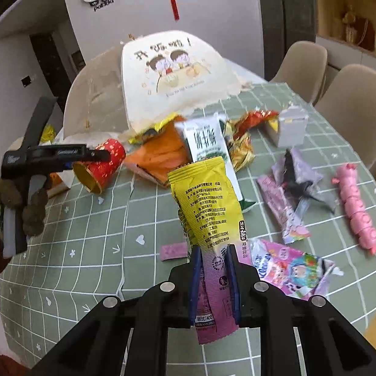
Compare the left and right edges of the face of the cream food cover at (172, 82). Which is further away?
Right.
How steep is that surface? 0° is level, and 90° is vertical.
55°.
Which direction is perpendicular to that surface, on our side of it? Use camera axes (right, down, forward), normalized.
(0.36, 0.07, -0.93)
